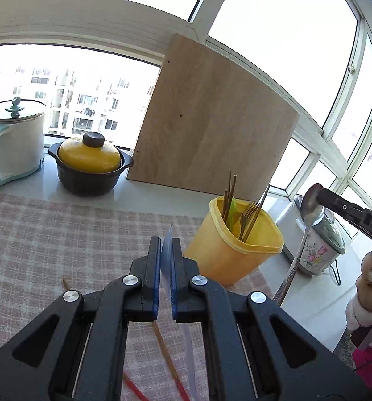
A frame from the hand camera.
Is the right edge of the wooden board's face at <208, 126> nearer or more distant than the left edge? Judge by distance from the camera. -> More distant
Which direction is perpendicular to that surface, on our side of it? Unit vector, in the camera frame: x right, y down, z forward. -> [0.36, 0.56, -0.75]
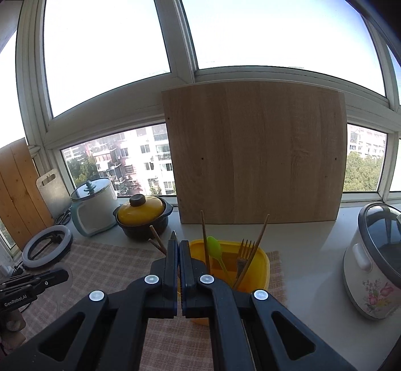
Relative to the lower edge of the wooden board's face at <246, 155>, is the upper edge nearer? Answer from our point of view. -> Yes
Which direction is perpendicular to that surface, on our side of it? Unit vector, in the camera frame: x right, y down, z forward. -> [-0.15, 0.33, -0.93]
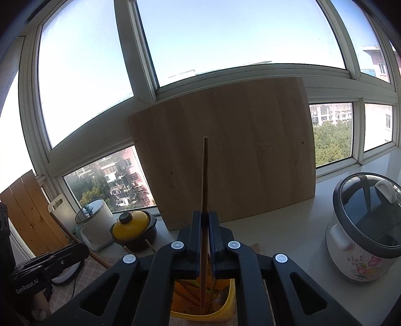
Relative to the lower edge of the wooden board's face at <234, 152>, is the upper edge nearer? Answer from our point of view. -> Yes
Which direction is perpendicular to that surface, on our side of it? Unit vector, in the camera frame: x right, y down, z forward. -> [-0.07, 0.25, -0.96]
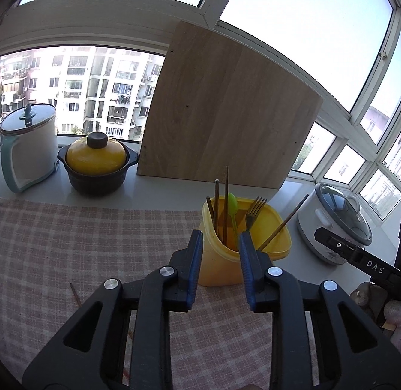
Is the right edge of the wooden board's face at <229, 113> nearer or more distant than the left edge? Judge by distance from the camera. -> More distant
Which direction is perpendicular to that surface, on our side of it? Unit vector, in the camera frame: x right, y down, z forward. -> [0.30, 0.60, -0.74]
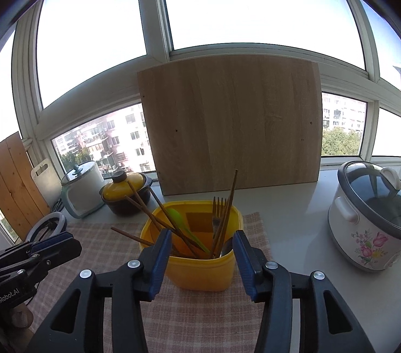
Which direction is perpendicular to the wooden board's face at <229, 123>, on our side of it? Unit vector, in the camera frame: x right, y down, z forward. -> [-0.07, 0.40, -0.91]
